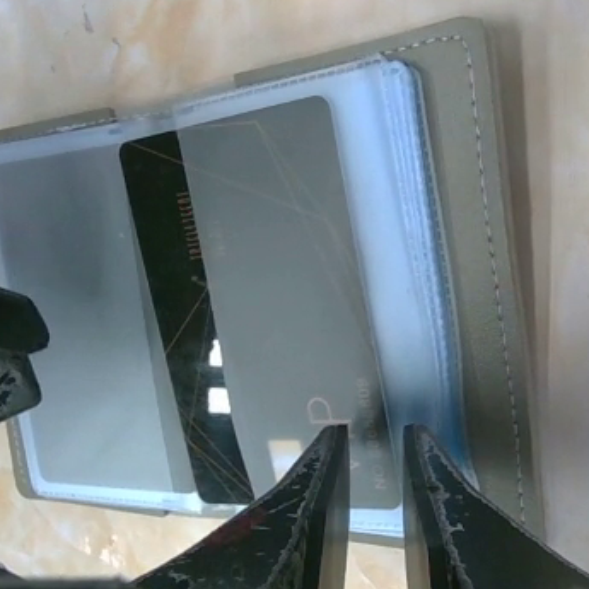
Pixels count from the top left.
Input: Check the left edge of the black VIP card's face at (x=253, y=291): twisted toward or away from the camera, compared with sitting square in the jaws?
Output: away
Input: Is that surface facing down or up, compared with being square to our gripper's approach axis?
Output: up
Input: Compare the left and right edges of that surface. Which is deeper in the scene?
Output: left
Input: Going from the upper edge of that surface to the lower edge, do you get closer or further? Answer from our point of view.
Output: further
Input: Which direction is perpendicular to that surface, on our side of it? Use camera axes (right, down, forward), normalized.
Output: [-0.57, 0.18, -0.80]
